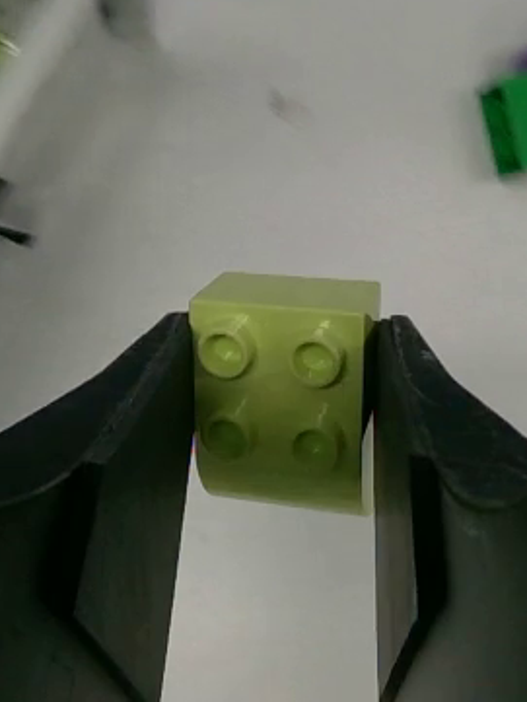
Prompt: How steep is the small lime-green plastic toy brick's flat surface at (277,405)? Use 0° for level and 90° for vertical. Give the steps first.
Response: Normal (right, down, forward): x=-0.17, y=0.40, z=-0.90
Up: x=0.11, y=0.11, z=-0.99
Result: 24 degrees

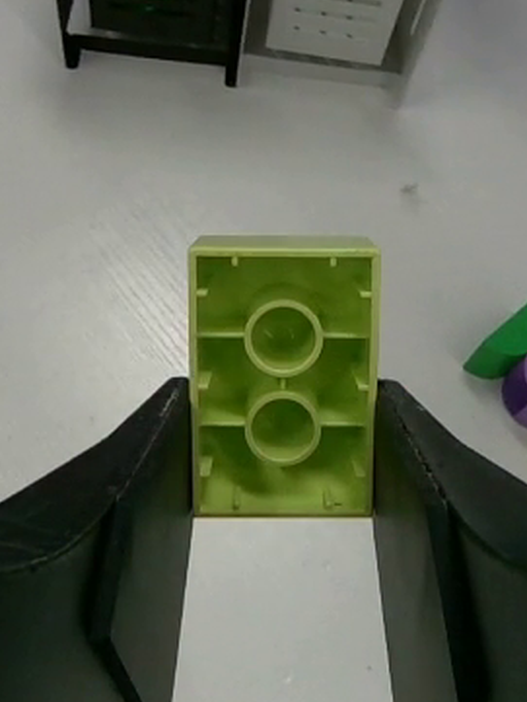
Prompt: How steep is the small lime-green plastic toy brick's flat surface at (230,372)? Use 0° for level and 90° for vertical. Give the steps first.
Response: Normal (right, down, forward): x=-0.05, y=0.11, z=-0.99
Up: x=0.11, y=-0.42, z=-0.90
Result: 32 degrees

